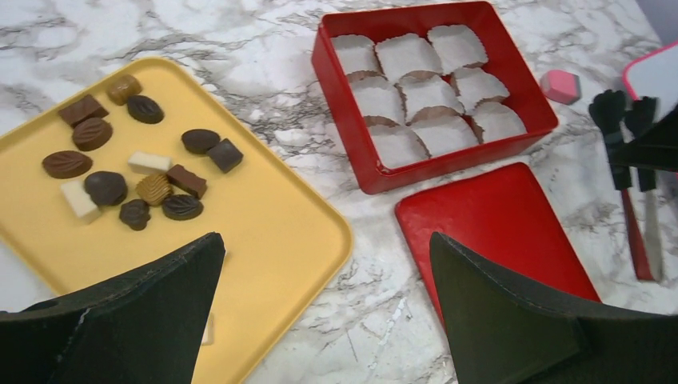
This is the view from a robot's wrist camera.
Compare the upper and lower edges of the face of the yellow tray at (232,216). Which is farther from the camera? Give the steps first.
Normal (right, down, forward): x=0.23, y=-0.35, z=-0.91
Result: Upper.
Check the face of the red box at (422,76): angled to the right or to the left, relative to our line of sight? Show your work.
Normal (right, down, forward): x=0.20, y=-0.27, z=-0.94
Result: Right.
